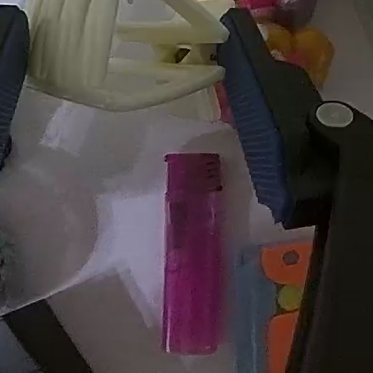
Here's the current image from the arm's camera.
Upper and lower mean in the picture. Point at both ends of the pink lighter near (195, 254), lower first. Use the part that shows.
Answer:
(194, 354) and (194, 152)
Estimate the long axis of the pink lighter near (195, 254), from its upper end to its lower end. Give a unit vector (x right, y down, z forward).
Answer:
[0.02, 1.00, -0.01]
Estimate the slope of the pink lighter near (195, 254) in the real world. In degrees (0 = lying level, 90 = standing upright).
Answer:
1°.
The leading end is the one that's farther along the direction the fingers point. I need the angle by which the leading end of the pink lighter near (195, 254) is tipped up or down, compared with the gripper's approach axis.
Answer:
40° up.
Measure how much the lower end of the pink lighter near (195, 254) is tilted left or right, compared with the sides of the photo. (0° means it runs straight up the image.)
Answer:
0°.
